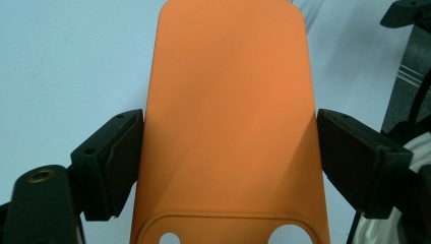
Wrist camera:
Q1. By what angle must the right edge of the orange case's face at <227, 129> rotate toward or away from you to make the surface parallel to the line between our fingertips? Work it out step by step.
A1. Normal (right, down, forward): [0.05, -0.25, -0.97]
Line between the fingertips: [1.00, 0.00, 0.00]
Result: turn it toward me by 3°

